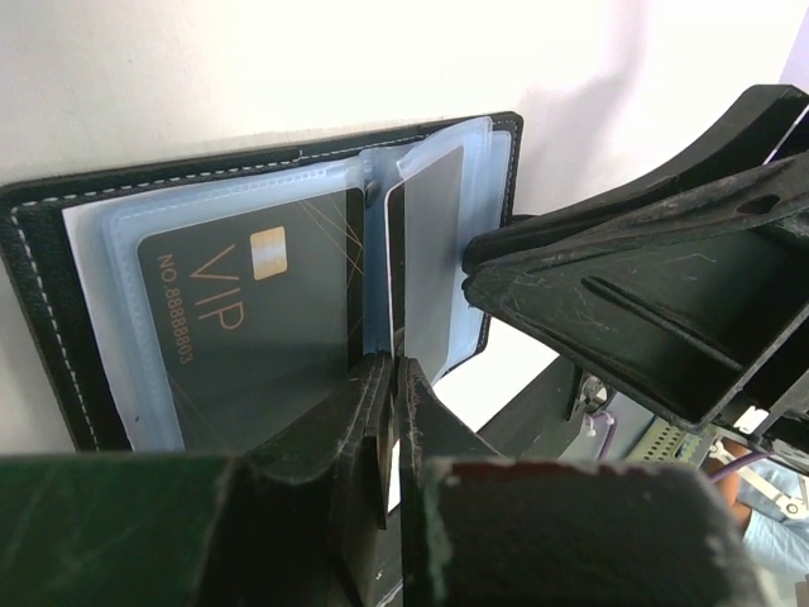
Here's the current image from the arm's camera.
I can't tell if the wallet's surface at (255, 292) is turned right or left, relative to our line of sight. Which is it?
Right
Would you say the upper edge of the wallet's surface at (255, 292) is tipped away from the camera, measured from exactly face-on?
No
